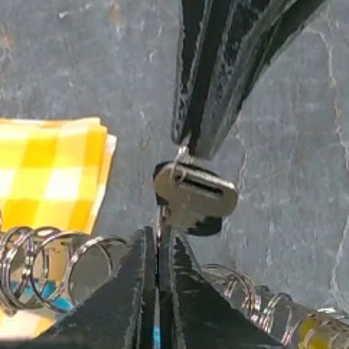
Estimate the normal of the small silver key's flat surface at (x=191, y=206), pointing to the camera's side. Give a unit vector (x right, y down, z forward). [0.09, 0.43, -0.90]
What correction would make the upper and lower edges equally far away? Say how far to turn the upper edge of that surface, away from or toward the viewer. Turn it away from the viewer by 29°.
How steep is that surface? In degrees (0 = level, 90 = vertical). 63°.
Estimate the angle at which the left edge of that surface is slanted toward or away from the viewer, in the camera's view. Toward by 8°.
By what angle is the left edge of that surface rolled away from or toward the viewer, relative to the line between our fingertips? Toward by 5°.
